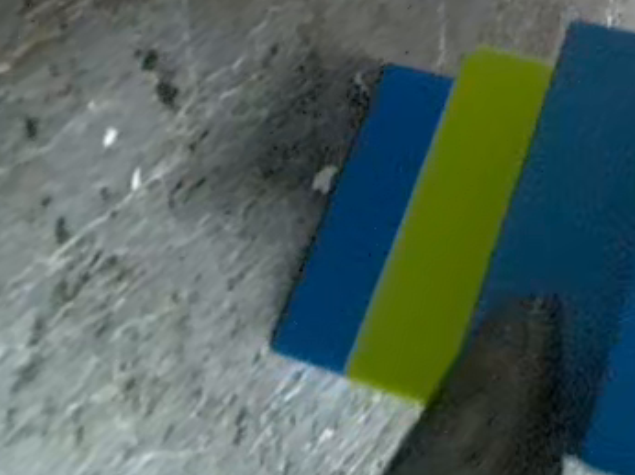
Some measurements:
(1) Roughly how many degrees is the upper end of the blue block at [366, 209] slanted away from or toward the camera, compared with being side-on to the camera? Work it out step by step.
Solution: Ends: upper [420, 69]; lower [306, 363]
Axis, lower to upper (right, down, forward): [0.35, -0.94, 0.04]
Result: 4° away
